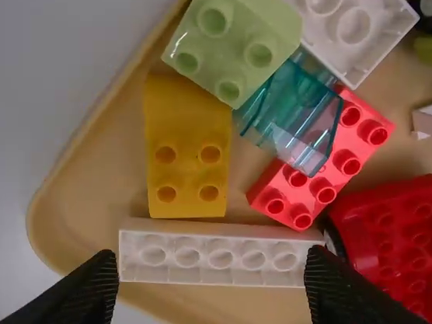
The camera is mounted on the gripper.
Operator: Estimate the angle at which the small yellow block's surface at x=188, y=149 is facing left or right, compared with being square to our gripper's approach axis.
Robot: 1° right
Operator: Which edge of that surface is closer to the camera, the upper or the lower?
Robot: The upper edge
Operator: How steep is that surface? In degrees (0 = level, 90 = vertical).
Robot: 2°
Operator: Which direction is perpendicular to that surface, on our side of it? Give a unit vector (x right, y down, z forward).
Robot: x=0.04, y=0.42, z=-0.91
